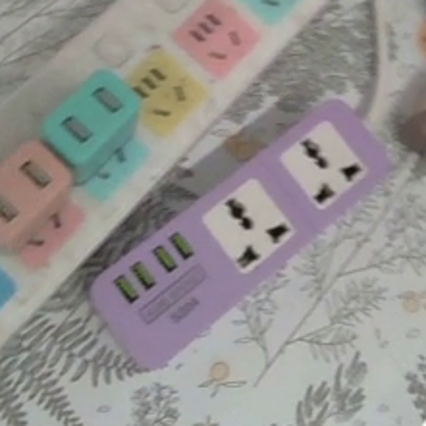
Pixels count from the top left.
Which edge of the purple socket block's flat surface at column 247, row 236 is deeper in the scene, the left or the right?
Right

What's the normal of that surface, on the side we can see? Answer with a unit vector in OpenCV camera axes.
x=0.21, y=-0.13, z=-0.97

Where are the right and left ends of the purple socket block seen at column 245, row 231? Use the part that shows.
column 370, row 131 and column 114, row 336

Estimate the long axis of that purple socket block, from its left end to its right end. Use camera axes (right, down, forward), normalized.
x=0.77, y=-0.59, z=0.24

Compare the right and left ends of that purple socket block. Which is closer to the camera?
Left

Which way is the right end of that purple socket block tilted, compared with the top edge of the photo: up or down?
Up

